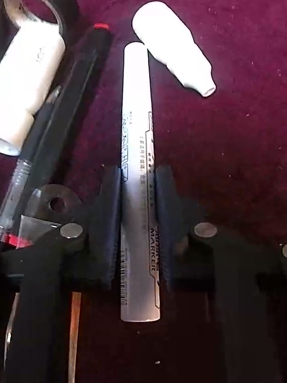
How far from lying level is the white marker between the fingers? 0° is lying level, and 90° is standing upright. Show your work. Ends: lower (141, 321); upper (135, 42)
Axis, upper to lower (right, down, forward): [0.03, 0.93, -0.38]
Up: [-0.16, -0.30, -0.94]
Result: 4°
